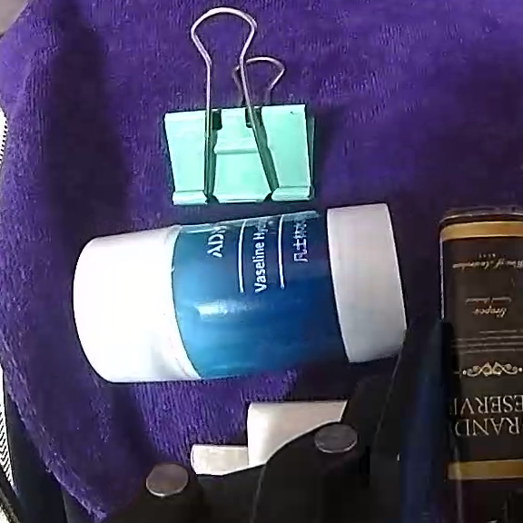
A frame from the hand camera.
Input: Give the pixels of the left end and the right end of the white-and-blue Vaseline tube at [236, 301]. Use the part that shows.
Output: [74, 312] and [401, 283]
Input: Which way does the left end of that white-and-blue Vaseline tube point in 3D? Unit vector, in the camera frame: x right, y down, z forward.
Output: x=-0.98, y=0.10, z=0.18
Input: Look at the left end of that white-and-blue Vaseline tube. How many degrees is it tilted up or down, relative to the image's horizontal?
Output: Down by 5 deg.
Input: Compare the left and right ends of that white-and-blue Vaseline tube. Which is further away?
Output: The left end.
